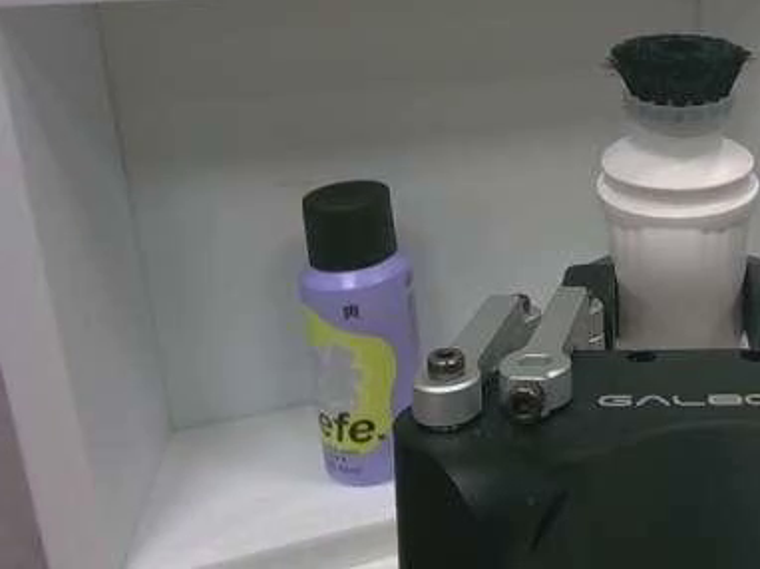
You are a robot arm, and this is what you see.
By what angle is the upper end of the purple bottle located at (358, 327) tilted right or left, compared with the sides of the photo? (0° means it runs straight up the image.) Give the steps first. Ends: upper (351, 181); lower (365, 485)
Result: Left by 3 deg
